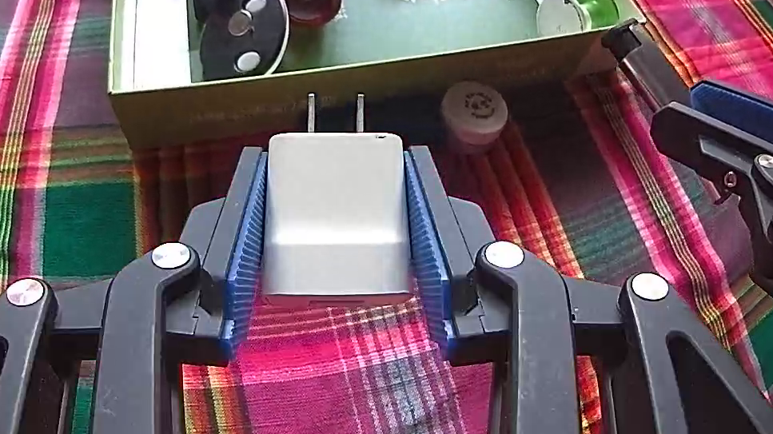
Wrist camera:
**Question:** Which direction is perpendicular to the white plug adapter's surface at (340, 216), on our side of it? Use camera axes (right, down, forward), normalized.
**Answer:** [0.12, -0.33, -0.94]

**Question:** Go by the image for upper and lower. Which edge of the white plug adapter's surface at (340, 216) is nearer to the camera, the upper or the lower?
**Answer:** the lower edge

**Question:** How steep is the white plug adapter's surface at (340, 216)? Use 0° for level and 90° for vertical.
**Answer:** 5 deg

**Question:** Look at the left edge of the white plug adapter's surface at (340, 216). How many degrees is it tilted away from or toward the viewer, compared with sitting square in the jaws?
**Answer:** toward the viewer by 1 deg

